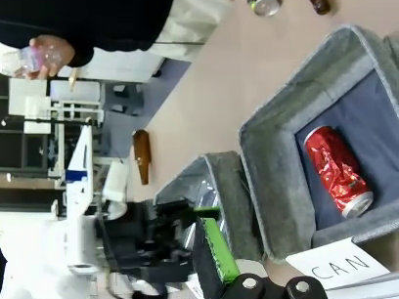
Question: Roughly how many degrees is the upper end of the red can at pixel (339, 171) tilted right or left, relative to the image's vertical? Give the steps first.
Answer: Ends: upper (314, 129); lower (361, 214)
Result: left by 29 degrees

